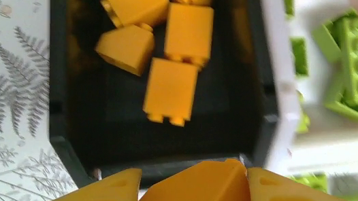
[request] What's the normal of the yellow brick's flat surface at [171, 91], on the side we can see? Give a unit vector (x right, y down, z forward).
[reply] (0.00, -0.09, -1.00)
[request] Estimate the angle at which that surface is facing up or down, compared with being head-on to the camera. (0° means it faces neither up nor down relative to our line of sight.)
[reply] Up by 7 degrees.
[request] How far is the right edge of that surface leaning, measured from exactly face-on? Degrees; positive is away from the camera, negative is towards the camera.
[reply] -2
